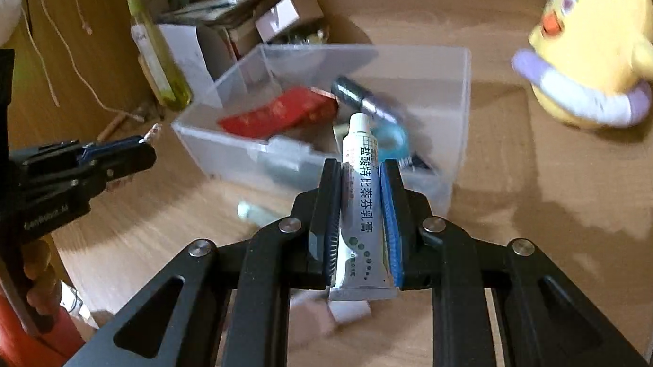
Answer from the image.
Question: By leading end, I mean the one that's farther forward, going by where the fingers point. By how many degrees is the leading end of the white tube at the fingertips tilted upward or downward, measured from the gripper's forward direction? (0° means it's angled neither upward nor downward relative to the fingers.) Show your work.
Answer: Ends: upper 358,113; lower 363,300
Axis, lower to upper (right, down, forward): [0.07, -0.74, 0.67]
Fingers: [0.09, -0.52, 0.85]
Result: Up by 16 degrees

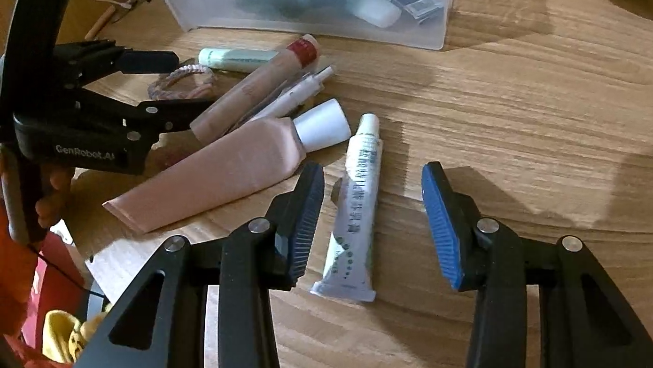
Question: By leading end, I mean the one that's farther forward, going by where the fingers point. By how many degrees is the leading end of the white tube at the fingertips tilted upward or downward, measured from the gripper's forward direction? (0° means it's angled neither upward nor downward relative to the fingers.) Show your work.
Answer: Ends: upper 370,113; lower 343,300
Axis, lower to upper (right, down, forward): [0.18, -0.94, 0.30]
Fingers: [0.14, -0.52, 0.84]
Result: Up by 40 degrees

